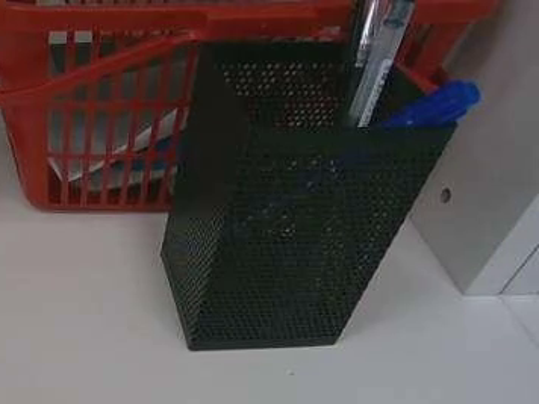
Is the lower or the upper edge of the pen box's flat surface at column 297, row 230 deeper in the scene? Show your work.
Normal (right, down, forward): [0.29, 0.60, -0.75]
Result: Lower
